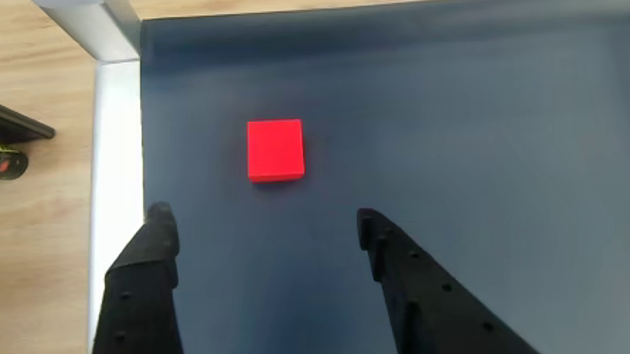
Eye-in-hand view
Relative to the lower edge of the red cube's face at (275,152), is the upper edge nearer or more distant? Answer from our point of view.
more distant
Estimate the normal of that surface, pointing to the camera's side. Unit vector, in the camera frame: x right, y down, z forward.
(0.14, -0.10, -0.99)
